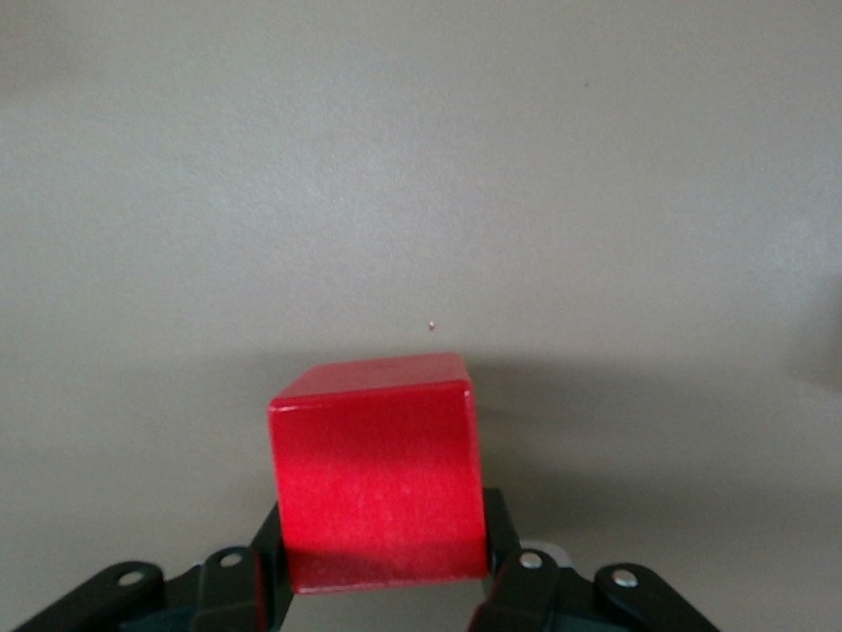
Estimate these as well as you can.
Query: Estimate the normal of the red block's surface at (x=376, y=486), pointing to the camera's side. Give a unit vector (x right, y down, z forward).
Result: [0.04, 0.06, -1.00]
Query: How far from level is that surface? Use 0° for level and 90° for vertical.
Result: 1°
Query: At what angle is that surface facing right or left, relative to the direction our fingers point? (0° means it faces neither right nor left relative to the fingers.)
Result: right by 3°
